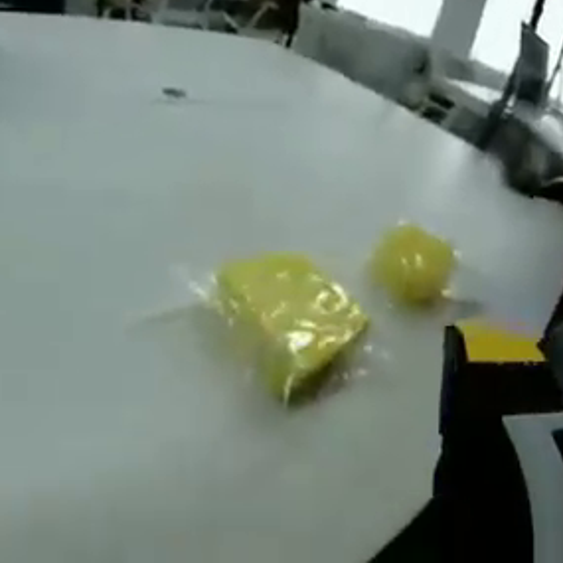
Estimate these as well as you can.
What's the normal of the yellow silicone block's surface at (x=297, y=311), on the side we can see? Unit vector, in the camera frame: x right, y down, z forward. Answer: x=0.32, y=-0.69, z=-0.65
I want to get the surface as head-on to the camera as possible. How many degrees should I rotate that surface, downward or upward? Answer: Turn it down by 43°
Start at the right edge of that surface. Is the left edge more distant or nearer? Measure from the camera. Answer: Nearer
